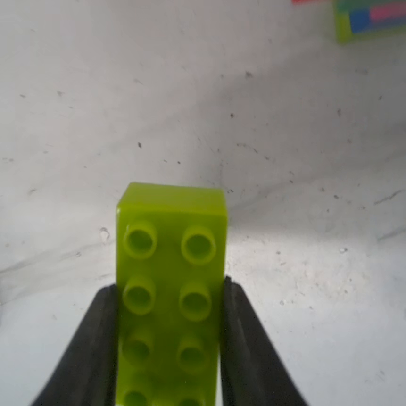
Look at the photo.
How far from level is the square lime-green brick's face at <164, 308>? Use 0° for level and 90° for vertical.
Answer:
11 degrees.
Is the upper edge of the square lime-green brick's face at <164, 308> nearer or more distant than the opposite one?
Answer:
Nearer.
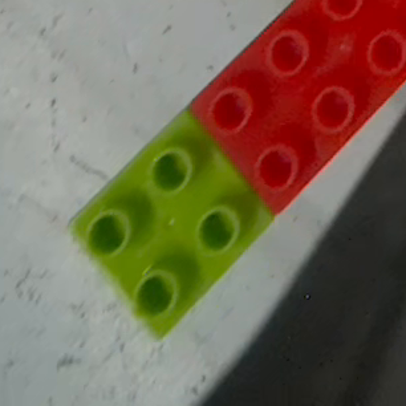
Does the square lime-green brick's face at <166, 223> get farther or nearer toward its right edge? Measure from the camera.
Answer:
Nearer.
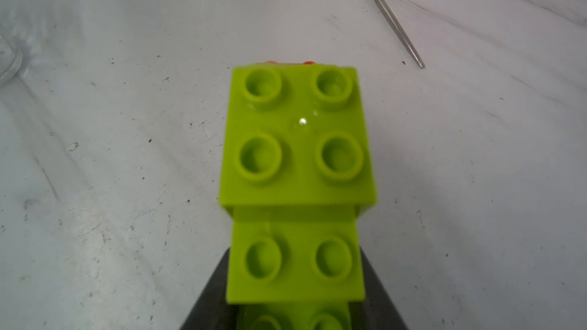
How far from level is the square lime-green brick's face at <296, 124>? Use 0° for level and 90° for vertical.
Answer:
10 degrees.
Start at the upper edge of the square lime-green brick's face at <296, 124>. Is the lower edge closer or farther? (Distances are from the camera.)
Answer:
Closer.
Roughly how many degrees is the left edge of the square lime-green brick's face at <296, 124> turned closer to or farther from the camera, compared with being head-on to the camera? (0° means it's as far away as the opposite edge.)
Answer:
Closer by 1 degree.
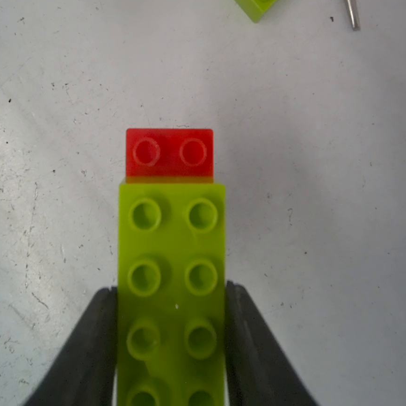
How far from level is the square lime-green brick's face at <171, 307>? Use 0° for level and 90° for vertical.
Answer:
6 degrees.
